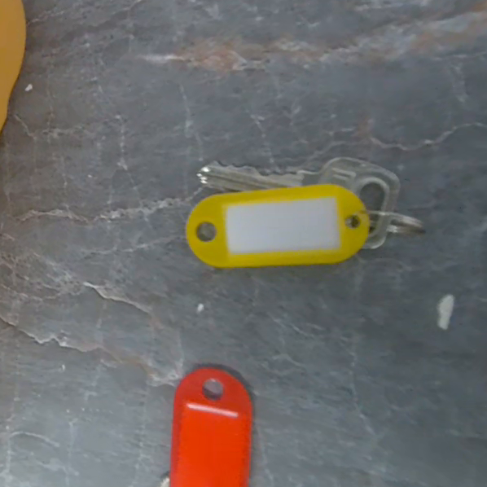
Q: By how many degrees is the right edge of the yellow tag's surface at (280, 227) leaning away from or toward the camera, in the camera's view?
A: 3 deg away
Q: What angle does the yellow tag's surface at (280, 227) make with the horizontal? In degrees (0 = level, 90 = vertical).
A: 2 deg
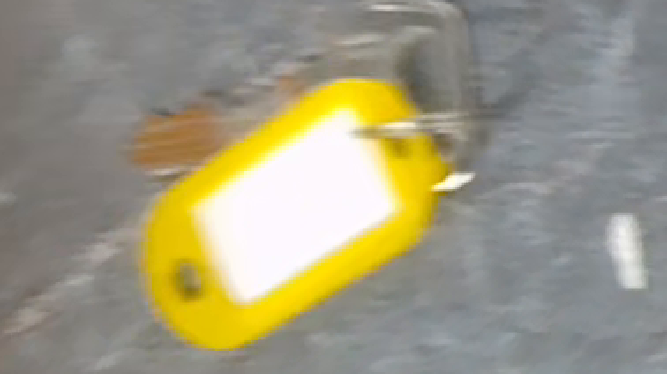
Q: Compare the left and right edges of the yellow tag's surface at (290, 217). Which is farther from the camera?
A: Left
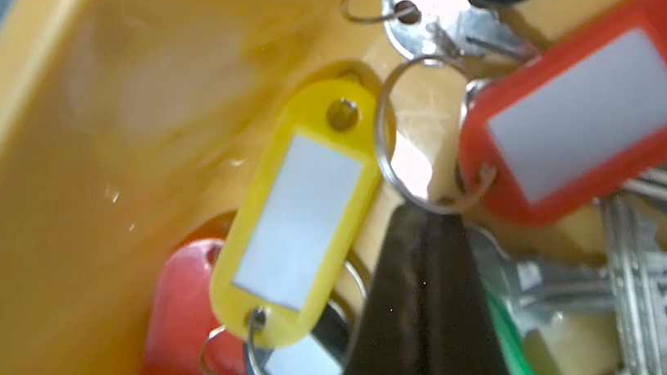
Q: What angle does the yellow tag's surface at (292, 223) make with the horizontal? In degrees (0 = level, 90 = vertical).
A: 18 deg
